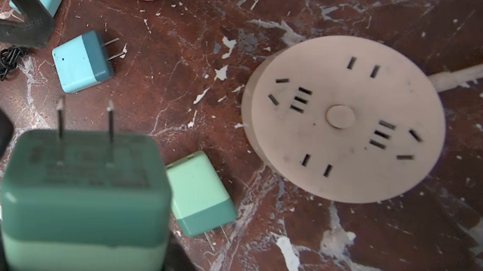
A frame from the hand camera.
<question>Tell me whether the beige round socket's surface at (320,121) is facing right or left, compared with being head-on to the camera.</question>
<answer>right</answer>
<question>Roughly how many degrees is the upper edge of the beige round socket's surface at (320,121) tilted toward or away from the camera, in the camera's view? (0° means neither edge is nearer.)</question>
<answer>3 degrees toward the camera</answer>
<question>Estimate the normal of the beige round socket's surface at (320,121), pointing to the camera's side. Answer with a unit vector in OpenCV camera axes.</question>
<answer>[0.20, 0.10, -0.97]</answer>
